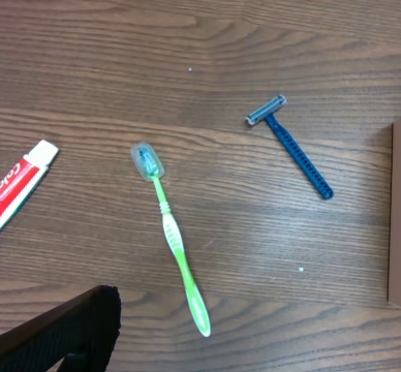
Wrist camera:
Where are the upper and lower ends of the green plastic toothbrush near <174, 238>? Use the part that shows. <142, 141> and <207, 336>
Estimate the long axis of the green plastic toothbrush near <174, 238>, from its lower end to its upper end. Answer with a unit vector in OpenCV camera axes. [-0.31, -0.94, 0.17]
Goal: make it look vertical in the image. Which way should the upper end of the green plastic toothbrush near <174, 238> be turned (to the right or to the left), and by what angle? Turn it to the right by 18°.
